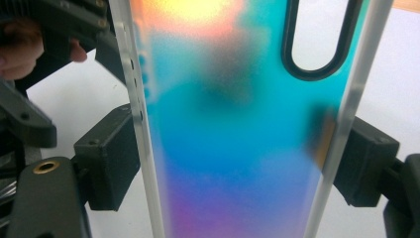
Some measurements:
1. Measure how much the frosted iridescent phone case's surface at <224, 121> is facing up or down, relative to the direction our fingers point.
7° down
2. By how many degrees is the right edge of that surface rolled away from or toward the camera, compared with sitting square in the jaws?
2° toward the camera
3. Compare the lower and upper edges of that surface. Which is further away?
the lower edge
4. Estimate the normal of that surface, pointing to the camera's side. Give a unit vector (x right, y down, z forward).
(-0.03, 0.42, -0.91)
